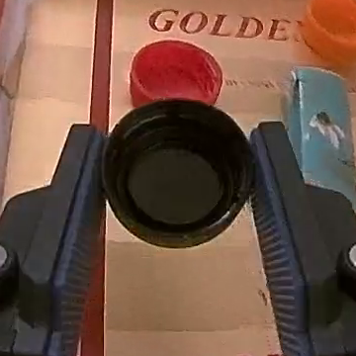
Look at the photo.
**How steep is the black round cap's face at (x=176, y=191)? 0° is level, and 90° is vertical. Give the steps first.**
Normal (right, down, forward): [0.06, -0.05, -1.00]
Up: [0.18, -0.46, -0.87]
Result: 26 deg

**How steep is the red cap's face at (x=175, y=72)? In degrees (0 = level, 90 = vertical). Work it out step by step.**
Normal (right, down, forward): [0.17, -0.37, -0.91]
Up: [0.18, -0.46, -0.87]
Result: 6 deg

